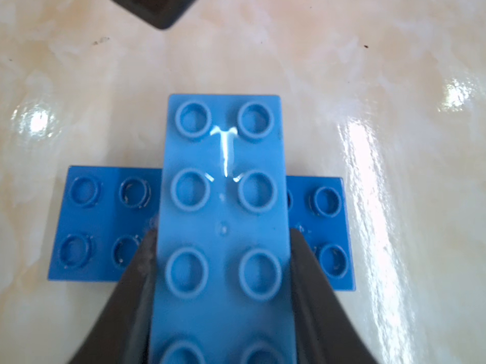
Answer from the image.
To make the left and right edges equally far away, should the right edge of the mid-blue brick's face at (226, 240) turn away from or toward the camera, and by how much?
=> turn it 3° toward the camera
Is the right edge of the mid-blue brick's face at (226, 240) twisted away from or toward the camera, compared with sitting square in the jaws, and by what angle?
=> 3° away from the camera
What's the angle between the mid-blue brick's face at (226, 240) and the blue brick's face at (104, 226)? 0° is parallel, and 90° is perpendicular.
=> 7°
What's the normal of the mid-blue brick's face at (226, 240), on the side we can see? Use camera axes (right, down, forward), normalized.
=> [0.10, -0.12, -0.99]
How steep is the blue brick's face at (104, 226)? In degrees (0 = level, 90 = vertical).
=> 6°
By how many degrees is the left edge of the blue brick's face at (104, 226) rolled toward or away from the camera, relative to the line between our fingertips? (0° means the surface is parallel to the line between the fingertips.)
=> 0°
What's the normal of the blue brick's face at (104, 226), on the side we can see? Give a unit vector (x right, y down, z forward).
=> [0.05, -0.01, -1.00]
